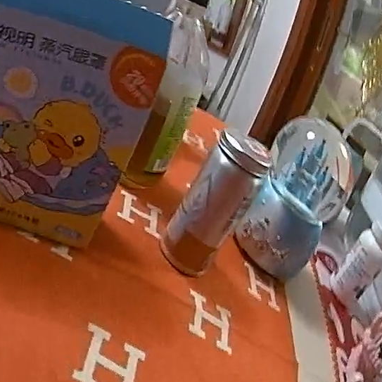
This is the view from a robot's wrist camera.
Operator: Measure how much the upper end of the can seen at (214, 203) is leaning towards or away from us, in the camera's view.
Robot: 21° towards
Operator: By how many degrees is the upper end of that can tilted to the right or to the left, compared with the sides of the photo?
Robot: 30° right
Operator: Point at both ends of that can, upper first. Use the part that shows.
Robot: (249, 136) and (174, 267)
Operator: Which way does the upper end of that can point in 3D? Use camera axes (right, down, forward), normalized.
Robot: x=0.48, y=-0.80, z=-0.35
